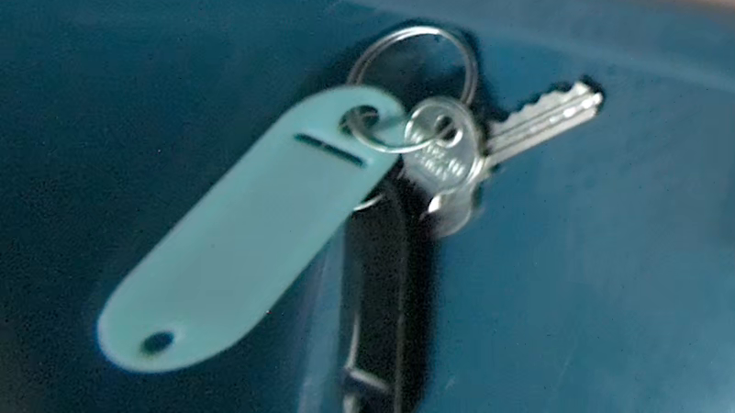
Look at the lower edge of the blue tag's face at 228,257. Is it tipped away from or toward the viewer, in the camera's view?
Away.
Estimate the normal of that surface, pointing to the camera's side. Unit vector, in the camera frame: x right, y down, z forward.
x=0.09, y=0.45, z=-0.89
